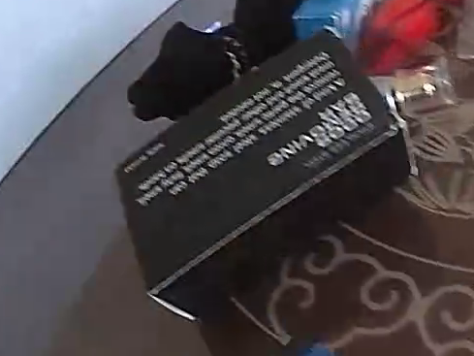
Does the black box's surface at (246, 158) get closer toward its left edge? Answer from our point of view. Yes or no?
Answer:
No
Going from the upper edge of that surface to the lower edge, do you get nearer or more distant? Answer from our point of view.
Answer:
Nearer
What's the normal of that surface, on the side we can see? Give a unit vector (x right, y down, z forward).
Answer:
(-0.44, -0.47, -0.77)
